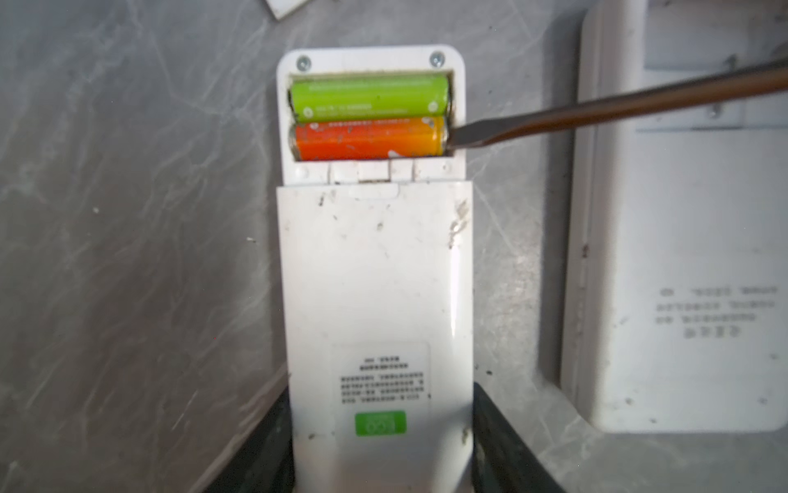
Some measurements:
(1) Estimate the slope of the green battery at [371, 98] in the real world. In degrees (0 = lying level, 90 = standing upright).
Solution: 1 degree
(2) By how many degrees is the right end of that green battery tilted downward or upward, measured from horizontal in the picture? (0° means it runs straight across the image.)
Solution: up by 3 degrees
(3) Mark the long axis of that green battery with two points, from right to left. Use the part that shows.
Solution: [450, 94] and [291, 103]
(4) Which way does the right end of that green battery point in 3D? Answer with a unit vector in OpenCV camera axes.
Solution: [1.00, -0.06, 0.04]
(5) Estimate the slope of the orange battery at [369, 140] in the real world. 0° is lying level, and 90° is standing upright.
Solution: 1 degree
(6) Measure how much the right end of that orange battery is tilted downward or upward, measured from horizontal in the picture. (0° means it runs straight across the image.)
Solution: up by 4 degrees
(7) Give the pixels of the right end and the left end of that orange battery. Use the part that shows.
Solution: [446, 134] and [291, 145]
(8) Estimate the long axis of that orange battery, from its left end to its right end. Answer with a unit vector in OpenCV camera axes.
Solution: [1.00, -0.07, 0.03]
